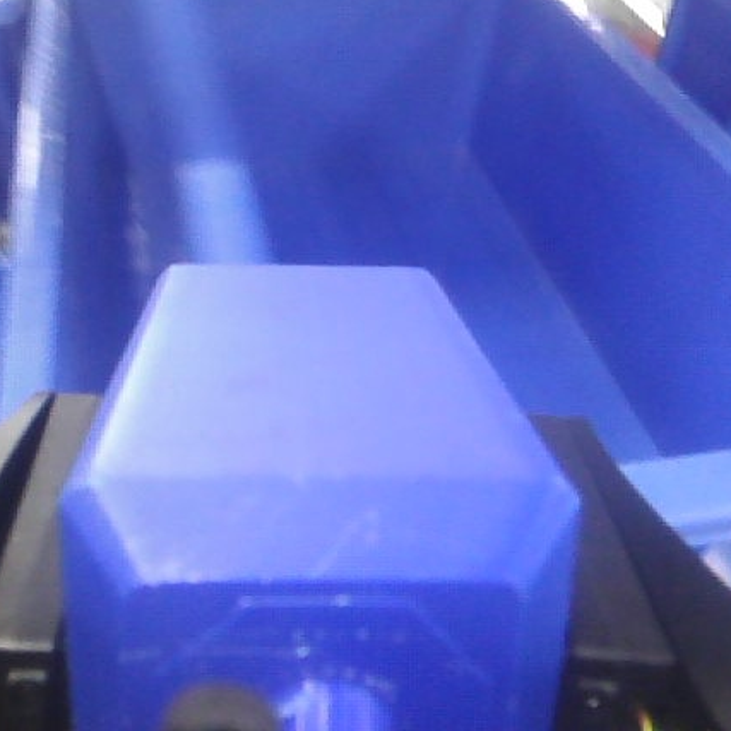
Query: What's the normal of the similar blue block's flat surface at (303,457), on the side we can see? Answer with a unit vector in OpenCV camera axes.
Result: (0.04, -0.89, -0.45)
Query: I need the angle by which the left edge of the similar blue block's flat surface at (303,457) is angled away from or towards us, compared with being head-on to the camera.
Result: 1° towards
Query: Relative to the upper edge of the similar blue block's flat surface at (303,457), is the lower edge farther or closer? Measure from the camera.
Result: Closer
